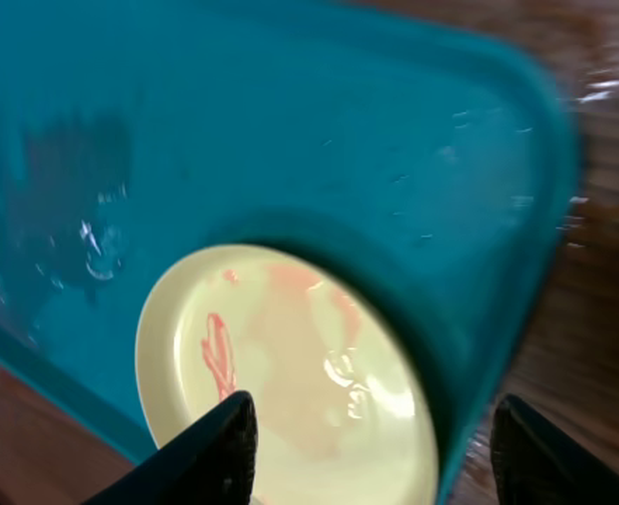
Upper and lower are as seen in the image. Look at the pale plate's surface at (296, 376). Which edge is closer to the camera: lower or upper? Upper.
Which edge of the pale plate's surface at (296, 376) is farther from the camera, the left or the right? Left.
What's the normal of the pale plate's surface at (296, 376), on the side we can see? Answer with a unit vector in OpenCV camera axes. (-0.55, 0.22, -0.81)
